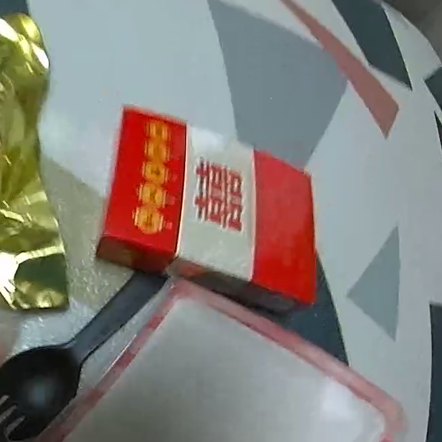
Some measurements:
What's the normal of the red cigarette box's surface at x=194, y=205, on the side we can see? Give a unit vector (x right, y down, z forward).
x=0.43, y=-0.38, z=-0.82
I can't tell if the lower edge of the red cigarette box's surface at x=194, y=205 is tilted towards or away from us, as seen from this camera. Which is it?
towards us
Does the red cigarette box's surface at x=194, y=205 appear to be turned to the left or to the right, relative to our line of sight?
to the right
